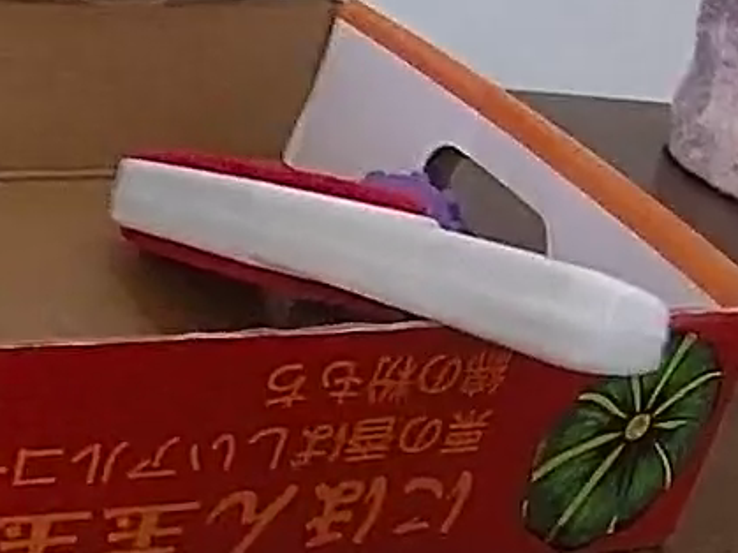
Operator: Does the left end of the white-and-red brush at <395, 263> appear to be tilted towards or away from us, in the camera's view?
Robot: away from us
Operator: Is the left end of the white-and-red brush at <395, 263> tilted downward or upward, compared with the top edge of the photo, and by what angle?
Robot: upward by 16 degrees
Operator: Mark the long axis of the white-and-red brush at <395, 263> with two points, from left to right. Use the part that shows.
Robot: <113, 187> and <670, 349>
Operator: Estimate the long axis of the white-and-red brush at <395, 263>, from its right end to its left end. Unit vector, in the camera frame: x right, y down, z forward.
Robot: [-0.54, -0.15, 0.83]
